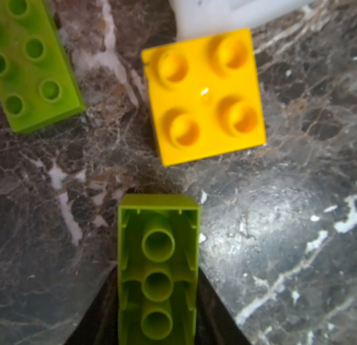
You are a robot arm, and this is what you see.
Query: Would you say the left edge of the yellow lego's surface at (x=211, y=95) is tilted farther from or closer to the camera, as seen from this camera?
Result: Closer
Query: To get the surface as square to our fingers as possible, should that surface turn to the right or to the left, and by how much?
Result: Turn it right by 1 deg
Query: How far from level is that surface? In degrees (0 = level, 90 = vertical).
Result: 2 deg
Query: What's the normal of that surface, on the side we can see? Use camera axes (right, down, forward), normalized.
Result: [0.12, 0.15, -0.98]
